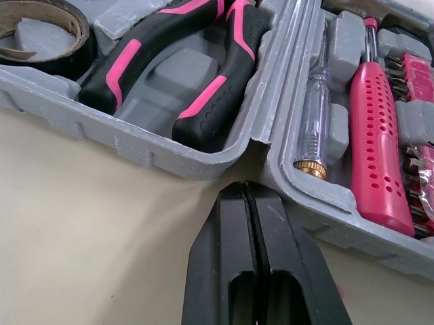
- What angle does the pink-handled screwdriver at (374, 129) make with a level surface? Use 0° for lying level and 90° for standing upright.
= 3 degrees
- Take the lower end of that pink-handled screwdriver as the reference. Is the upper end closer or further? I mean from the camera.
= further
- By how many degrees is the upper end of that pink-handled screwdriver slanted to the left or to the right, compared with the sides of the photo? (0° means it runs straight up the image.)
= 4 degrees to the left
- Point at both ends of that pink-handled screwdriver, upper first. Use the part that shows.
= (366, 18) and (380, 235)
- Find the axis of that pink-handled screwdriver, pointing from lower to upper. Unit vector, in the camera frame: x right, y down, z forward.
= (0.29, -0.77, 0.57)
